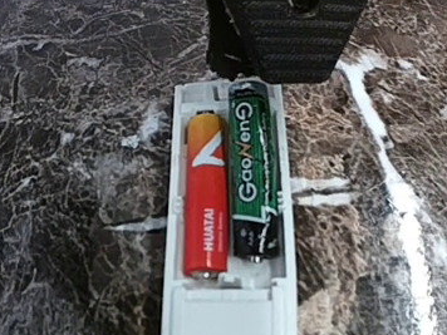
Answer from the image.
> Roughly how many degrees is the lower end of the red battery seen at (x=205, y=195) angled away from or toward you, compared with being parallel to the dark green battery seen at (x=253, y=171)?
Toward me by 13°
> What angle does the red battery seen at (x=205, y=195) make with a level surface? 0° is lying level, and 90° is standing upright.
2°
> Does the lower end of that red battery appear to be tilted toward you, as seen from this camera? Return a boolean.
True
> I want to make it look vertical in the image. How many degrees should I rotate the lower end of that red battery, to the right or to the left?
Turn it to the left by 1°
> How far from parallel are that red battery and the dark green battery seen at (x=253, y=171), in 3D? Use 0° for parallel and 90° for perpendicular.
13°
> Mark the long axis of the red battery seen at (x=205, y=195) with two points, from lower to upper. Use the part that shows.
(x=207, y=277) and (x=203, y=112)
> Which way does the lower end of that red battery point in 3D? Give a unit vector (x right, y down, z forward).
(0.03, 0.87, -0.50)
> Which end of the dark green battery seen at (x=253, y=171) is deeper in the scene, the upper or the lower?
The upper end
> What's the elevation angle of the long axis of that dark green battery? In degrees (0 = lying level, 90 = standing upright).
15°
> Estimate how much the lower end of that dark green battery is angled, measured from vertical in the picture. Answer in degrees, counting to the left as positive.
-2
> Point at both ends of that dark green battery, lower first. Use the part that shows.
(x=255, y=260) and (x=249, y=81)
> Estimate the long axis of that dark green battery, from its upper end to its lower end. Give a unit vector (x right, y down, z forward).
(0.02, 0.96, -0.29)
